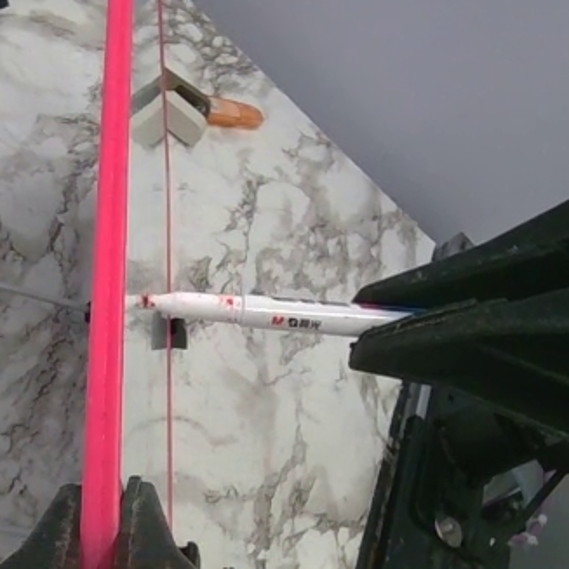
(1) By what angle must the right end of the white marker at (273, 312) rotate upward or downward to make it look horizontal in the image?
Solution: Turn it 5° up
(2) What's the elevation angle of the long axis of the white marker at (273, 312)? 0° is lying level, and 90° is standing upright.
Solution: 30°
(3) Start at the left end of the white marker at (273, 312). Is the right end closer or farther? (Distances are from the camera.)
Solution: Farther
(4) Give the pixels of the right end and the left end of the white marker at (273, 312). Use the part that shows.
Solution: (411, 325) and (141, 301)
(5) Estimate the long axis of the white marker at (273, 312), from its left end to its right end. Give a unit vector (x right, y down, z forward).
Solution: (0.98, 0.10, 0.16)
